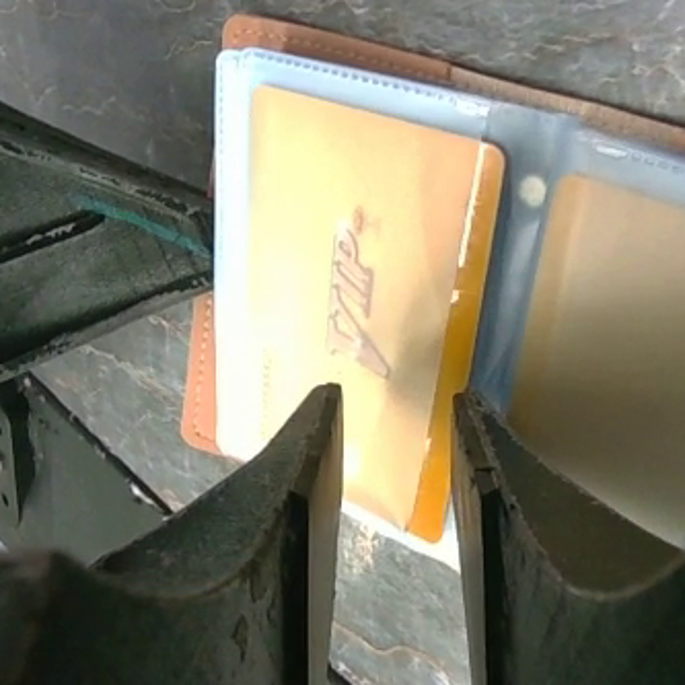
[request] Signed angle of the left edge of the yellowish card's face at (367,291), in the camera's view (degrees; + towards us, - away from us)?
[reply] -38
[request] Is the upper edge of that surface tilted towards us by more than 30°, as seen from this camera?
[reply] no
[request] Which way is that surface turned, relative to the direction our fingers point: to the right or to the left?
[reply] left
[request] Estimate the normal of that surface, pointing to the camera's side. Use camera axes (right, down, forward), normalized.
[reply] [-0.61, 0.32, -0.72]
